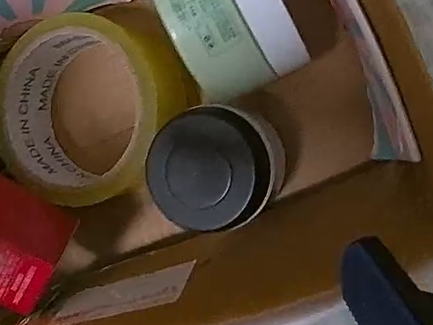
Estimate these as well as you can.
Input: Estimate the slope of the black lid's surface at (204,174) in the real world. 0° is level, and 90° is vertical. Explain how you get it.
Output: Normal (right, down, forward): [-0.22, 0.11, -0.97]
Up: [-0.24, 0.10, -0.96]
Result: 2 degrees
